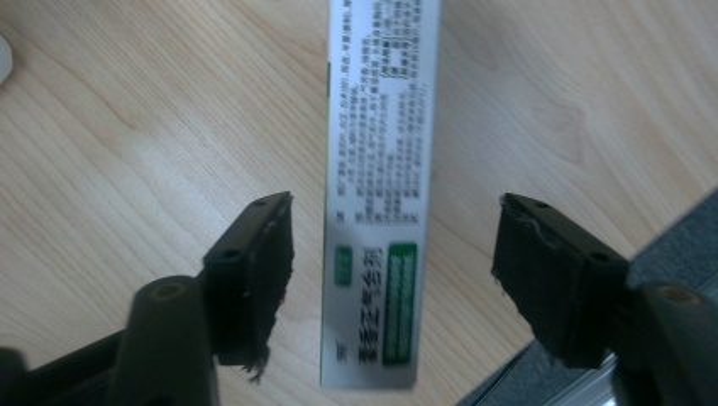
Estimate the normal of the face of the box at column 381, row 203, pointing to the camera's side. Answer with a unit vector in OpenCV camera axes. (0.04, 0.14, -0.99)
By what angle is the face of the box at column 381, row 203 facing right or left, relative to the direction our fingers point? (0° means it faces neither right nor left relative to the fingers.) right by 2 degrees
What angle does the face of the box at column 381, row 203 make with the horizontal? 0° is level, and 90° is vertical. 1 degree
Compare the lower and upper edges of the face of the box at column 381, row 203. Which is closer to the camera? the upper edge
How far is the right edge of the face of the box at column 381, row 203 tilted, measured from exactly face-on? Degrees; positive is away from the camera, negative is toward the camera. 6
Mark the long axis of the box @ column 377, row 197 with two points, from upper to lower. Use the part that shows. column 386, row 0 and column 369, row 391
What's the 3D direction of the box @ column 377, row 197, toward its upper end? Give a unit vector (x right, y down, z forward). (0.04, -0.99, -0.14)
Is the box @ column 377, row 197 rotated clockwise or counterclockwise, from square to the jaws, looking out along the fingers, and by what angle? clockwise by 2 degrees
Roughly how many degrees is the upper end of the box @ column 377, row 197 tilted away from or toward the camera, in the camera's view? toward the camera by 9 degrees
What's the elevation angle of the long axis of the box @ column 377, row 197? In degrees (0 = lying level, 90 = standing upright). 1 degree
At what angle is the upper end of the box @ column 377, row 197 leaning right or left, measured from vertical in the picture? right by 3 degrees
